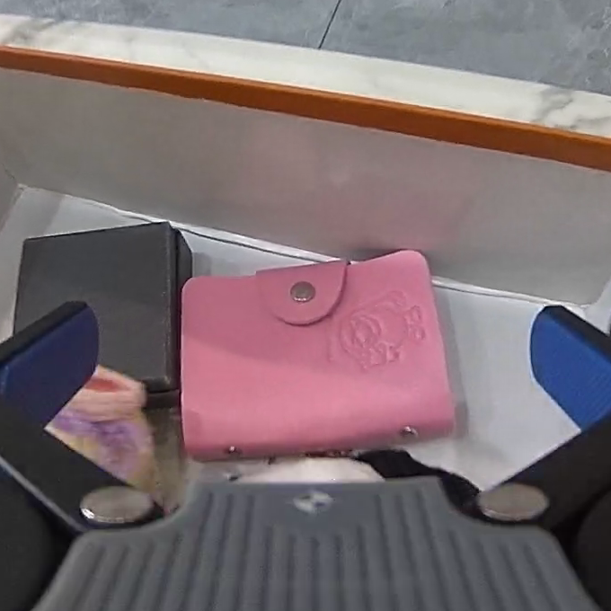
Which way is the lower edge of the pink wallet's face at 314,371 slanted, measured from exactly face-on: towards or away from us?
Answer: Towards us.
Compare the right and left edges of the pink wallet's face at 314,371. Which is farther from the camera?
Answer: The left edge.
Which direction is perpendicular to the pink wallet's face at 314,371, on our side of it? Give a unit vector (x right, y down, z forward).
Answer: x=-0.16, y=-0.40, z=-0.91
